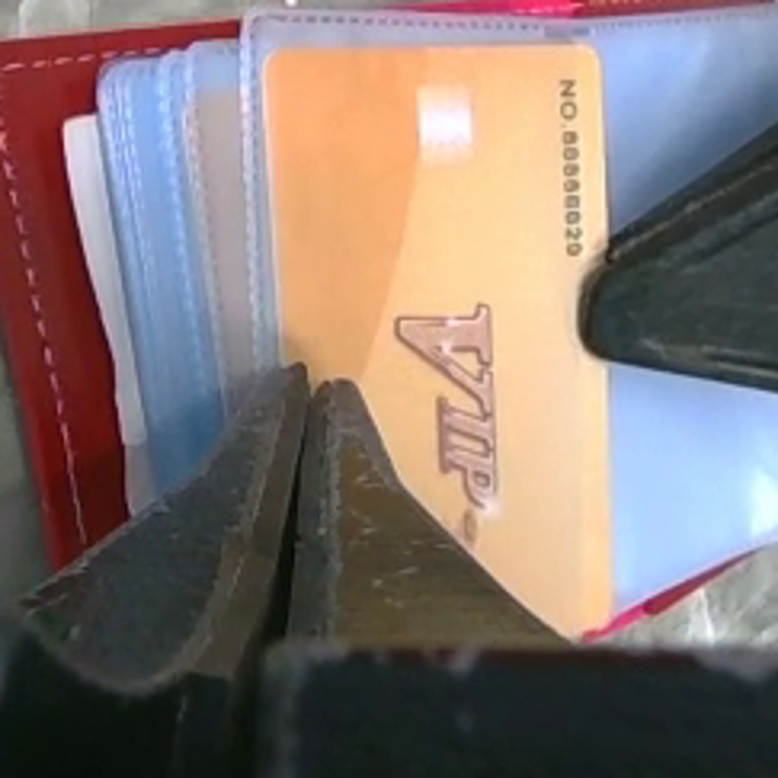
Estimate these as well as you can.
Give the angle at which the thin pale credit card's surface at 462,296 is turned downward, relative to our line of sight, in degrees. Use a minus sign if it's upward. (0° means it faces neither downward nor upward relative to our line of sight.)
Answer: 5
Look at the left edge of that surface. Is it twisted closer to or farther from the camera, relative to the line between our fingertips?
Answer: closer
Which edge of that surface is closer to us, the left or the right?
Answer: left
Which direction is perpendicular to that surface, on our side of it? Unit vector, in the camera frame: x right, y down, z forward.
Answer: (0.57, 0.13, -0.81)
